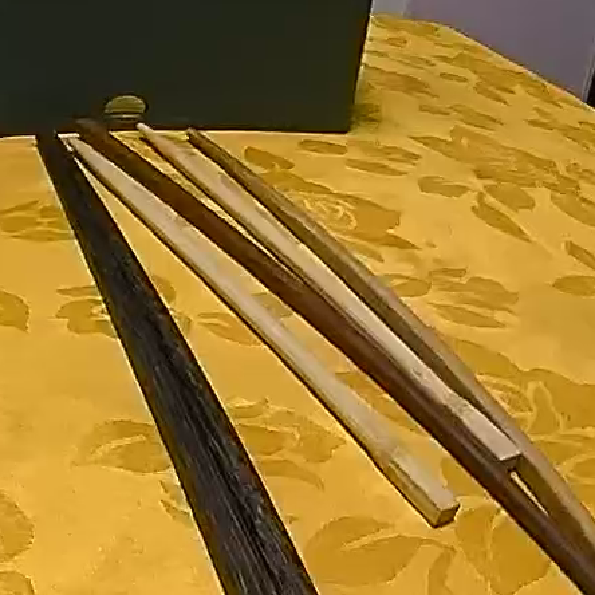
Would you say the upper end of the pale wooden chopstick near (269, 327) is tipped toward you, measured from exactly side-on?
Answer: nope
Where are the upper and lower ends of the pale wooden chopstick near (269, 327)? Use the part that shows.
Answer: (74, 146) and (448, 523)
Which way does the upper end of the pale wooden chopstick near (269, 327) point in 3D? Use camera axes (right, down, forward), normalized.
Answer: x=-0.56, y=-0.51, z=0.66
